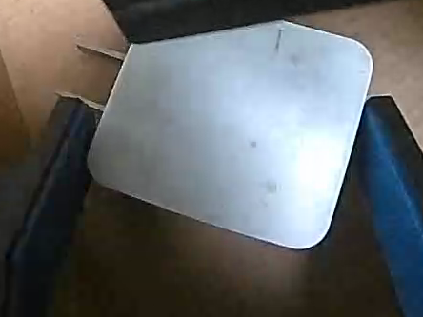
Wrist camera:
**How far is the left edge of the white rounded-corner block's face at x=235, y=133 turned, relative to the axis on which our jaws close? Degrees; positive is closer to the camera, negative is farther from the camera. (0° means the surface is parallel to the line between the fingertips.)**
-3

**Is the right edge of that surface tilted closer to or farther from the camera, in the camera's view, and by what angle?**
closer to the camera by 1°

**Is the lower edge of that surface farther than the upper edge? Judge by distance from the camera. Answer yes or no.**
no

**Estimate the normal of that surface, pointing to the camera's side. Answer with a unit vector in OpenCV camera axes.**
[-0.06, -0.10, -0.99]

